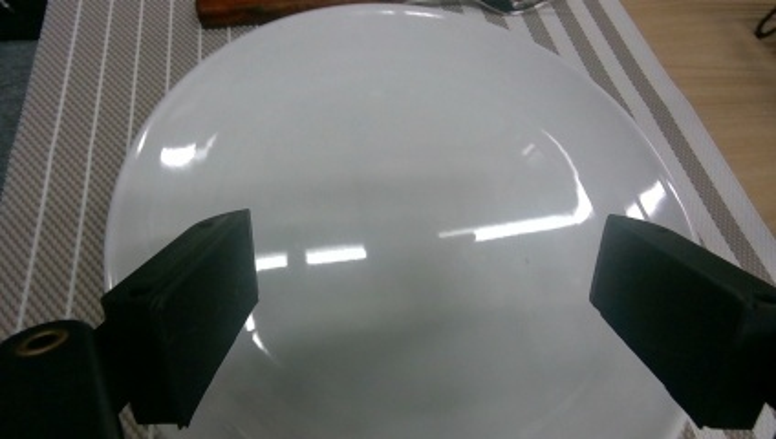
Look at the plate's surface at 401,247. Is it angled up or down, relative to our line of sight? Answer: up
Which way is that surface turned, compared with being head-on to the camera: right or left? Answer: right
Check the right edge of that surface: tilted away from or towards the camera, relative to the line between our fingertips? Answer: away
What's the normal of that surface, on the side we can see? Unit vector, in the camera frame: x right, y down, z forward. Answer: x=0.14, y=-0.41, z=-0.90
